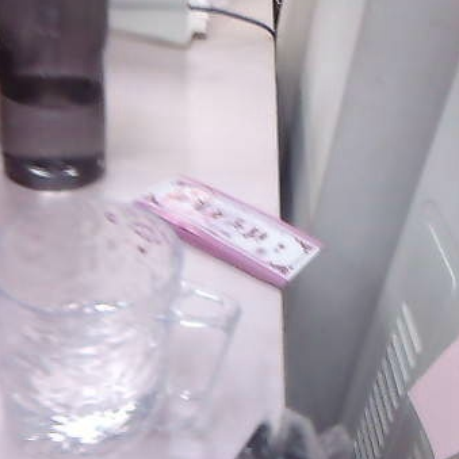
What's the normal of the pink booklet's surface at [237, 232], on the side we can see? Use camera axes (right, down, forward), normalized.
[0.14, -0.79, -0.59]
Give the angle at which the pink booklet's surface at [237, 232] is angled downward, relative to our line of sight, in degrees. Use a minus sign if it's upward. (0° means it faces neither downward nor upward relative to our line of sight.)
-53
